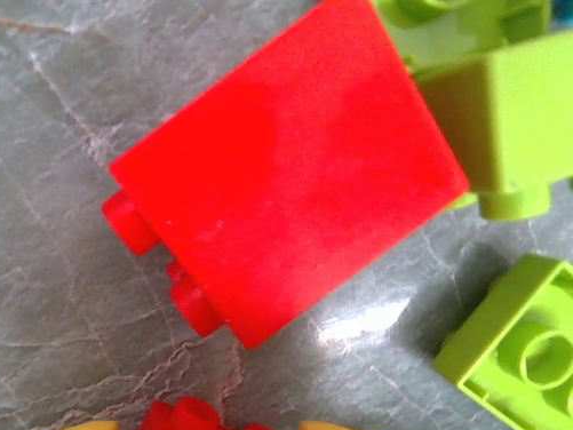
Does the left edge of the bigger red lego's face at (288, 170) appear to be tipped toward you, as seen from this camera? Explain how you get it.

Normal (right, down, forward): [0.28, 0.10, -0.95]
Result: Yes.

